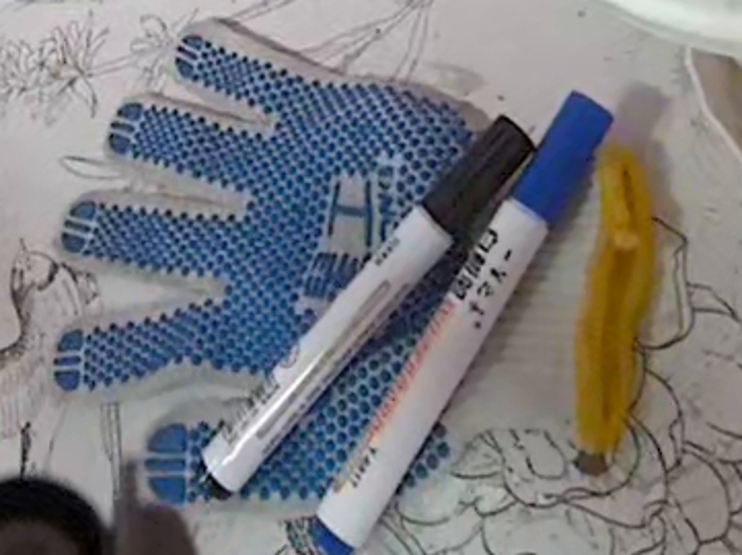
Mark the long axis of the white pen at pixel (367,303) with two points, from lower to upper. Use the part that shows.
(211,481) and (520,128)
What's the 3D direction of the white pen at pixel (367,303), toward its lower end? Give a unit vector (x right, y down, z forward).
x=-0.67, y=0.71, z=0.20
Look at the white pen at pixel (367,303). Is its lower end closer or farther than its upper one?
Farther
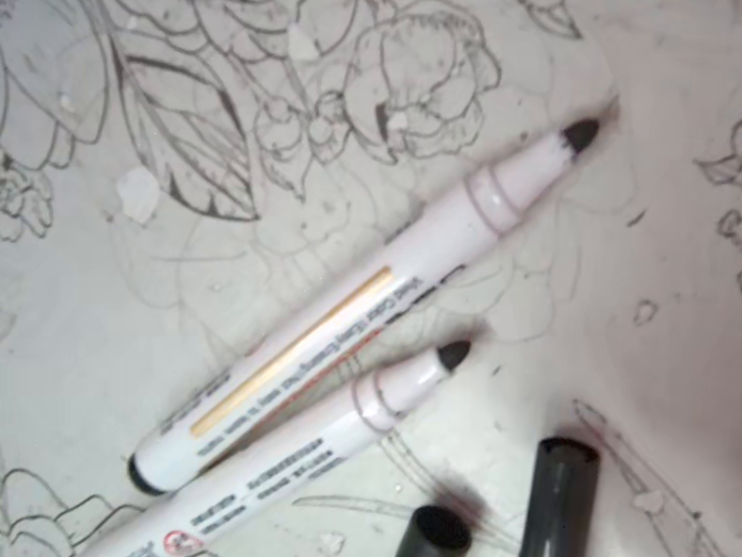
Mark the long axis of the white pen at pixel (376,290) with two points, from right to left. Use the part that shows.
(595,118) and (133,481)
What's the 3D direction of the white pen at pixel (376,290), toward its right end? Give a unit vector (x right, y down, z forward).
x=0.74, y=-0.56, z=-0.39
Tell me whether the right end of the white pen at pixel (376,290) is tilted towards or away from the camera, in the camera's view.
Towards the camera
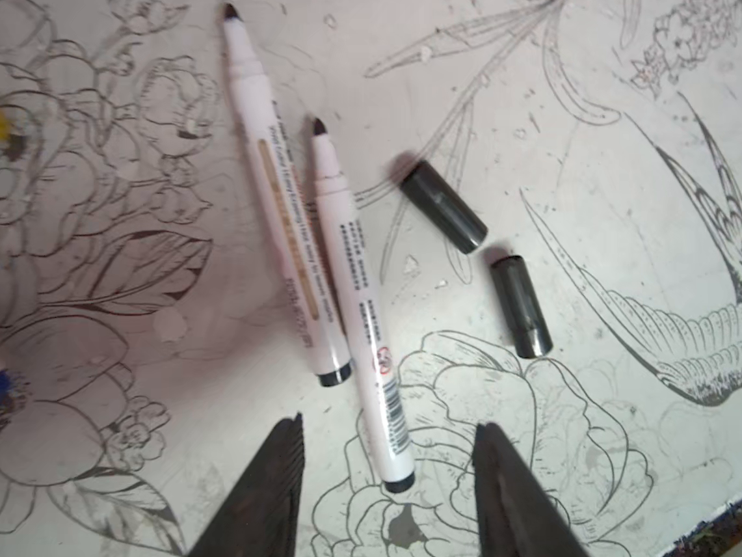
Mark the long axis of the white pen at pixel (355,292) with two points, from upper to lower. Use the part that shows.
(315,119) and (401,491)
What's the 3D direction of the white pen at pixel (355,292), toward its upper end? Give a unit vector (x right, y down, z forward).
x=-0.24, y=-0.95, z=-0.19
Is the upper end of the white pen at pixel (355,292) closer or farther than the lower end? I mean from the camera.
Closer
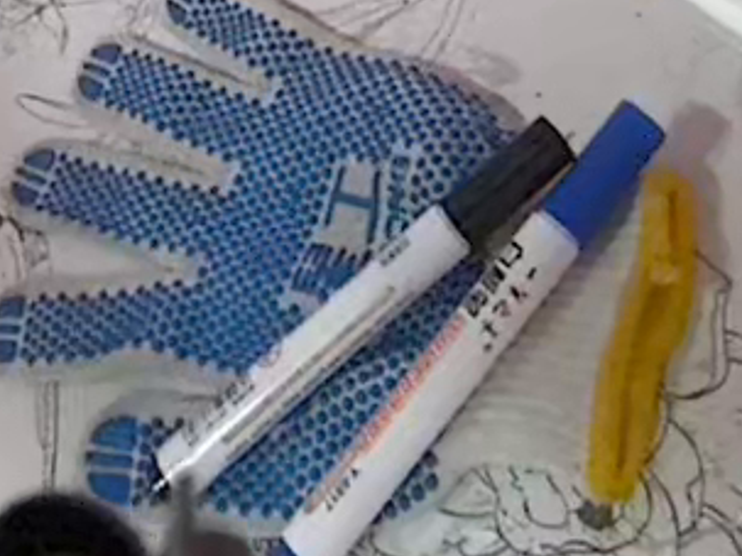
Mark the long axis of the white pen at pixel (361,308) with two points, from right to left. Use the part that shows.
(560,132) and (157,488)
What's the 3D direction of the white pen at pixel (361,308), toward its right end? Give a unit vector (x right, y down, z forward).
x=0.76, y=-0.62, z=-0.17
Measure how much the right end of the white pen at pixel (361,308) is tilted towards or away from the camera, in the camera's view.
Towards the camera by 11°
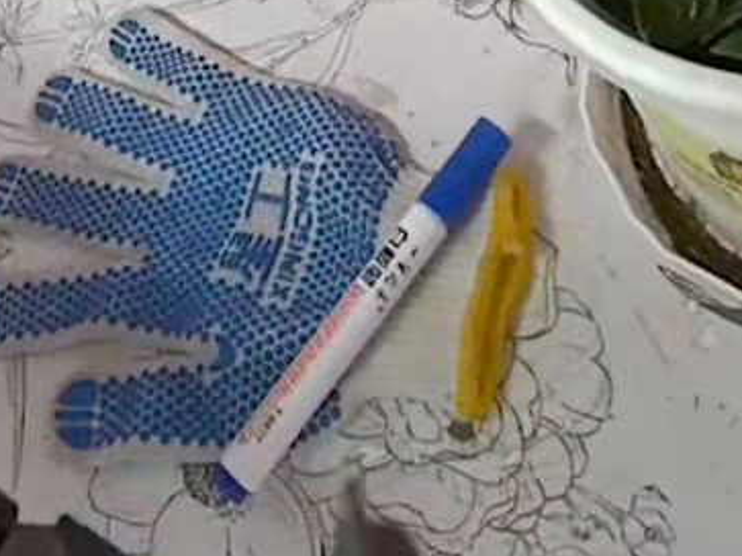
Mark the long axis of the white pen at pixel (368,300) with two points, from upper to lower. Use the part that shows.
(499,127) and (231,483)
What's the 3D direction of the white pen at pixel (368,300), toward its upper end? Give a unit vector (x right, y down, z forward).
x=0.64, y=-0.76, z=0.05
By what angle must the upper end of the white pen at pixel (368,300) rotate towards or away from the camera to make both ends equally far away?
Turn it towards the camera by 2°
